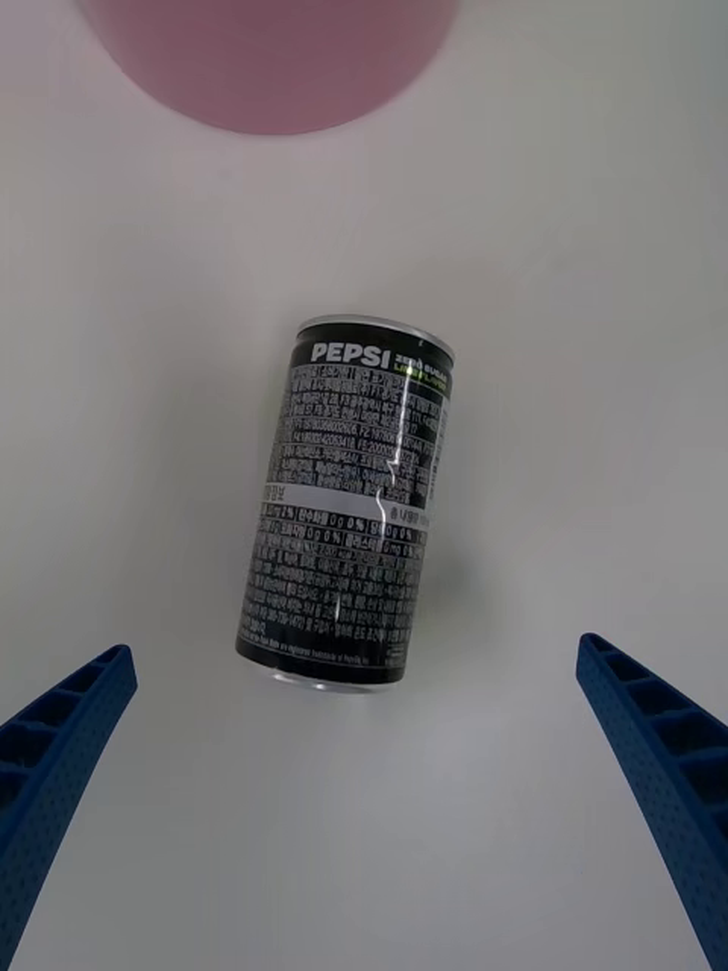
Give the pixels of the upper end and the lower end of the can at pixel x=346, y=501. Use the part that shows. x=382, y=319 and x=309, y=686
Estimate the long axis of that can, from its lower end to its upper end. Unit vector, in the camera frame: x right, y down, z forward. x=0.19, y=-0.98, z=0.11
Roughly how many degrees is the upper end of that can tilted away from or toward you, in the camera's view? 5 degrees away
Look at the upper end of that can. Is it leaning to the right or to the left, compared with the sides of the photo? Right
